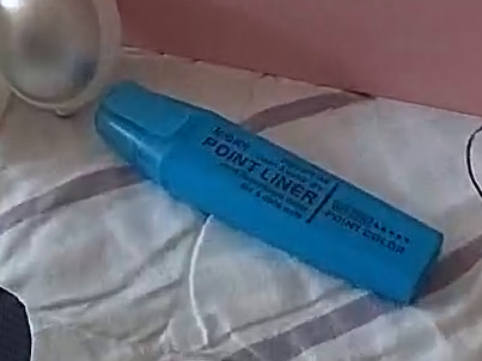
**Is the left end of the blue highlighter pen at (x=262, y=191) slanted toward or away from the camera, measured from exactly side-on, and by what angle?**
22 deg away from the camera

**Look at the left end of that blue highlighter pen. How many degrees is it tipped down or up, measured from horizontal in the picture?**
28 deg up

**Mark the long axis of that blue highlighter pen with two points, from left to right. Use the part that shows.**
(x=99, y=101) and (x=428, y=275)

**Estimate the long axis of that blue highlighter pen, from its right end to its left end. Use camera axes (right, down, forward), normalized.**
x=-0.82, y=-0.44, z=0.38

